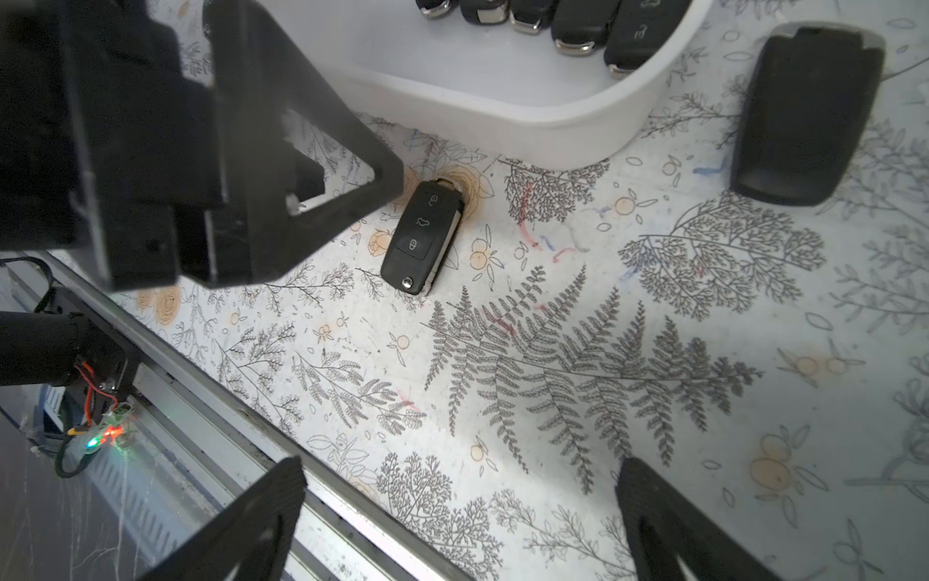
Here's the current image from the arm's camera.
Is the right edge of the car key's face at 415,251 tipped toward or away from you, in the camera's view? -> toward
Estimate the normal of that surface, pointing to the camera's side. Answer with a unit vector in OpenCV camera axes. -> [-0.32, -0.11, -0.94]
